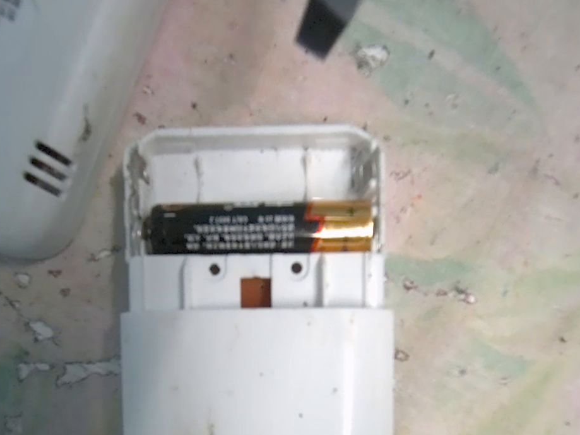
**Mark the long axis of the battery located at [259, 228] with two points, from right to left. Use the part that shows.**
[374, 227] and [145, 229]

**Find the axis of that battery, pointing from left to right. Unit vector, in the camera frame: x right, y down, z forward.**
(1.00, 0.01, 0.07)

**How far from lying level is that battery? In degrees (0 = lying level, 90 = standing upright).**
2°

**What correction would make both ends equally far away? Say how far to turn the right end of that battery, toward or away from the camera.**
0°

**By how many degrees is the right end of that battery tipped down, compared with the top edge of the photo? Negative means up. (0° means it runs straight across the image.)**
0

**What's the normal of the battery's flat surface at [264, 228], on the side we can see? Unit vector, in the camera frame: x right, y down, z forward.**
(0.07, -0.25, -0.96)

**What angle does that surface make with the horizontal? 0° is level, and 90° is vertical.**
4°

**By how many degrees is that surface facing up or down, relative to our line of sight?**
Up by 14°

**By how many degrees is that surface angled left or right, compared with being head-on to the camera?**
Right by 1°

